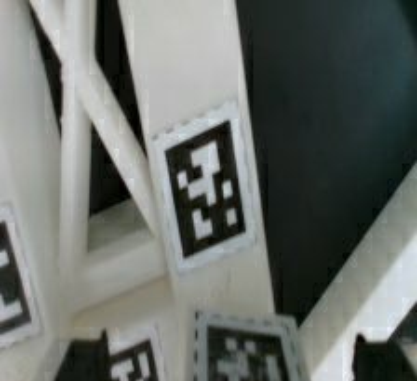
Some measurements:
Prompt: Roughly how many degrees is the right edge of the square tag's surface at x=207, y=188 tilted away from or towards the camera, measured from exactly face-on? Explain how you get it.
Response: Normal (right, down, forward): x=-0.04, y=0.26, z=-0.97
Result: towards the camera by 2 degrees

